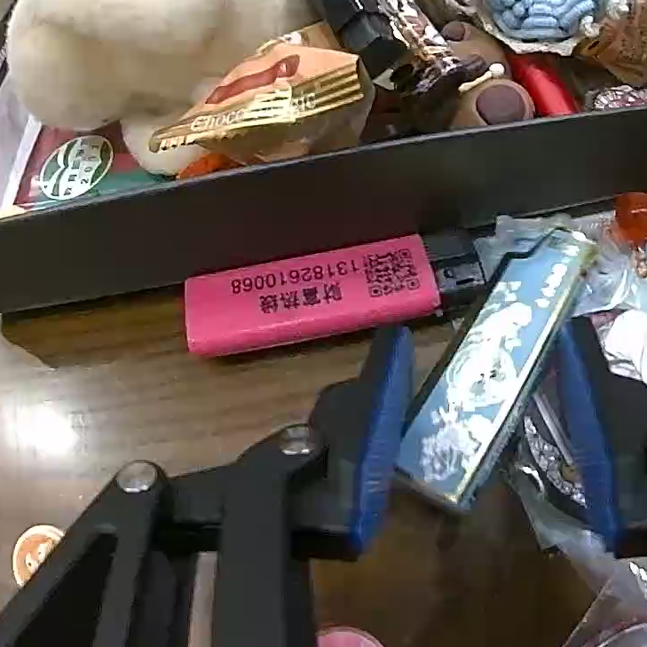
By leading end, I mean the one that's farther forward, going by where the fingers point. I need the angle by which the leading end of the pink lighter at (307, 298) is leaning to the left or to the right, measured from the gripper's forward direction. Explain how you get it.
Ends: right (433, 266); left (182, 328)
Axis, left to right (right, down, forward): [0.97, -0.25, -0.02]
Fingers: [0.26, -0.48, 0.84]
Result: 69 degrees to the right

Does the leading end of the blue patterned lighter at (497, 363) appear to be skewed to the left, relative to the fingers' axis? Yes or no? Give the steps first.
Ends: upper (568, 227); lower (422, 495)
Axis, lower to upper (right, down, forward): [0.57, -0.79, 0.23]
Fingers: [0.26, -0.48, 0.84]
Result: no

